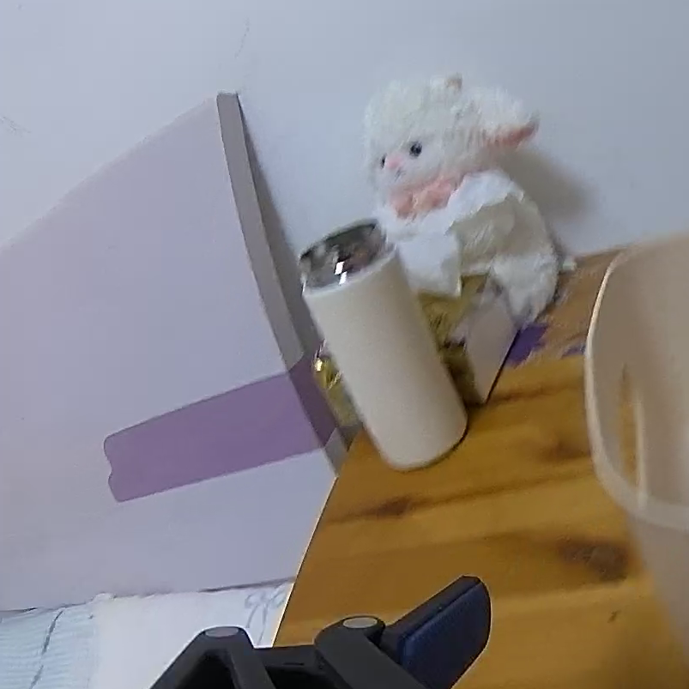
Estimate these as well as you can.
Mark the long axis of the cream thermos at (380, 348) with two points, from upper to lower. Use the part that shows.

(330, 233) and (436, 461)

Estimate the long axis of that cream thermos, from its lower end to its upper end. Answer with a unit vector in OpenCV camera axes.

(-0.44, -0.83, -0.35)

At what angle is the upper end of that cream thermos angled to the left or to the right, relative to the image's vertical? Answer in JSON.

{"direction": "left", "degrees": 25}

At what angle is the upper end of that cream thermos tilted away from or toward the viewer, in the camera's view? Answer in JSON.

{"direction": "toward", "degrees": 23}

